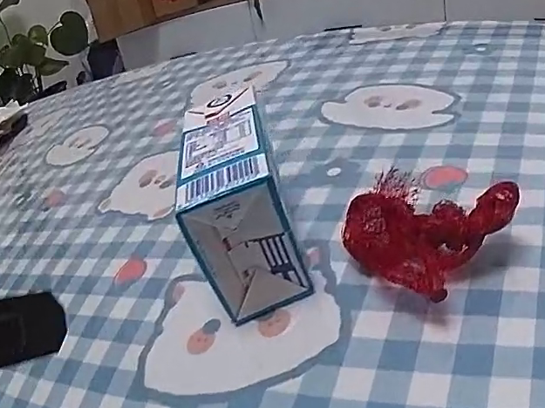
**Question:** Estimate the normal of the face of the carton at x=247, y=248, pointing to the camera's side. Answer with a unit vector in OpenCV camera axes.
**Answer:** [0.15, 0.51, -0.85]

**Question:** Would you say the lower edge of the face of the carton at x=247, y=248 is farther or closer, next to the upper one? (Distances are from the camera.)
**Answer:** Farther.

